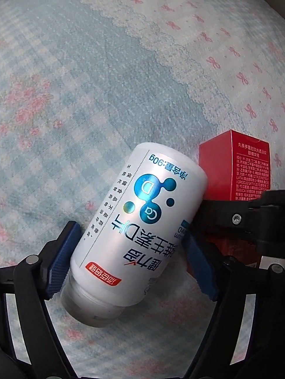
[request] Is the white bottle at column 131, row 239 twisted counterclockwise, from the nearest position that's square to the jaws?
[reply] No.
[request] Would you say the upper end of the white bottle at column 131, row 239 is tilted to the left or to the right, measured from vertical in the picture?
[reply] To the right.
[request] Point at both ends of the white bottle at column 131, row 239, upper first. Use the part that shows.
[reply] column 177, row 150 and column 81, row 323
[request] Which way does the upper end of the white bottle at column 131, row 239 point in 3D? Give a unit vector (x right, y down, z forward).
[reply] (0.46, -0.88, 0.06)
